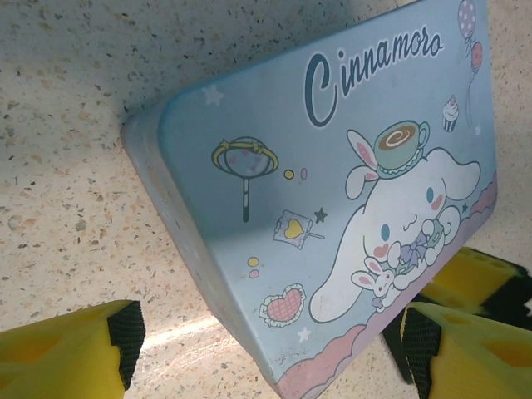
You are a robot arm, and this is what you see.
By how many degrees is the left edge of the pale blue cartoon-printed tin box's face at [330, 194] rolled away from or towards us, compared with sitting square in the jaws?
33 deg towards

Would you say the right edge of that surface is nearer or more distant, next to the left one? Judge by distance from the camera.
more distant

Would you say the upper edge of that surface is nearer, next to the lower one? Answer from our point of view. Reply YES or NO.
YES

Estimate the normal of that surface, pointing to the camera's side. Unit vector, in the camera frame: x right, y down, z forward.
x=0.53, y=0.16, z=-0.83

